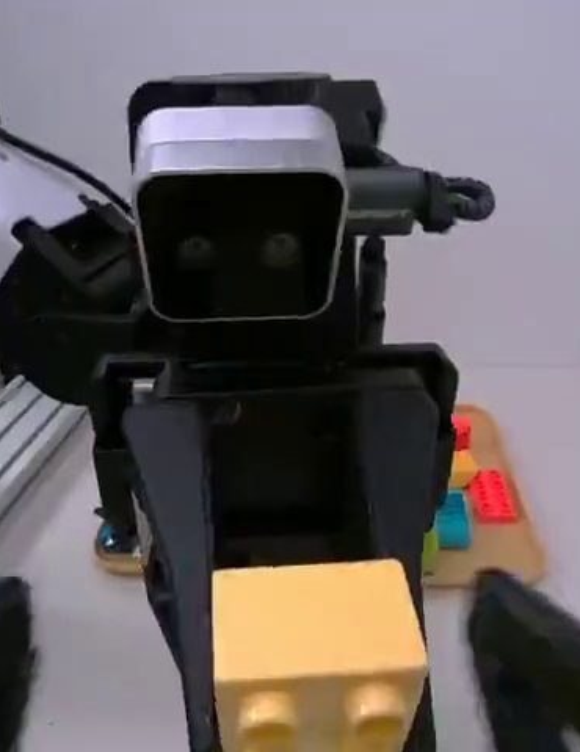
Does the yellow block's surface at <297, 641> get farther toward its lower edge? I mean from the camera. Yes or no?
no

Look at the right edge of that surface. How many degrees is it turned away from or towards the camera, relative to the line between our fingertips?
3 deg towards

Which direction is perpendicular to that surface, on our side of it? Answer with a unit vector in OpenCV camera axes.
[-0.03, -0.86, -0.50]

